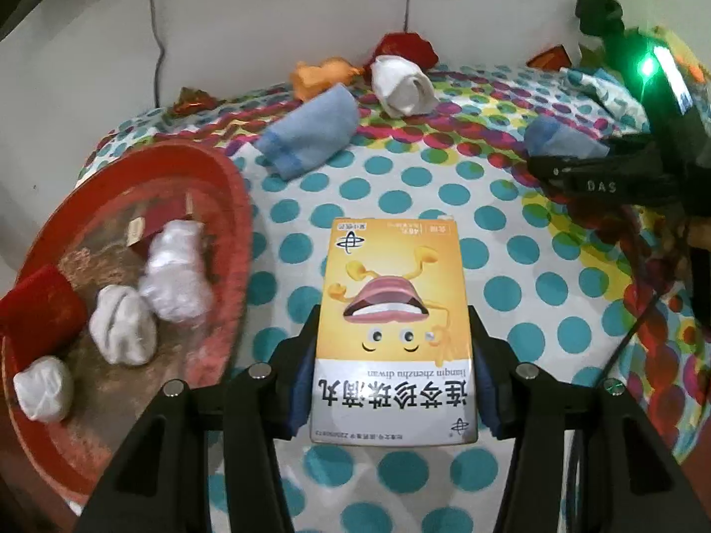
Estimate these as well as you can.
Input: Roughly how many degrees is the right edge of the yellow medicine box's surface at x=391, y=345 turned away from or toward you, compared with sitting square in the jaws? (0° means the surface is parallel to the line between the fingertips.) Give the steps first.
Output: Normal (right, down, forward): [-0.10, -0.51, -0.86]
Line between the fingertips: [0.99, 0.01, -0.11]
Result: 1° toward me
